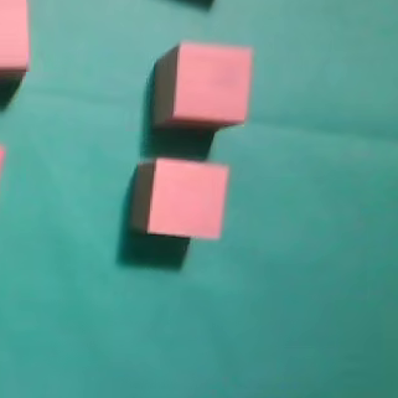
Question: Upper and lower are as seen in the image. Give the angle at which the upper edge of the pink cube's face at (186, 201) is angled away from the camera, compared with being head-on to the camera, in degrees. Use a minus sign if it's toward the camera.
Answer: 2

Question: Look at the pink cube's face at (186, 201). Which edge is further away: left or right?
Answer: right

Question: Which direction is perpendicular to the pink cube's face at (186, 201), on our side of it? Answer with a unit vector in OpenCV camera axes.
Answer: x=0.39, y=-0.04, z=-0.92

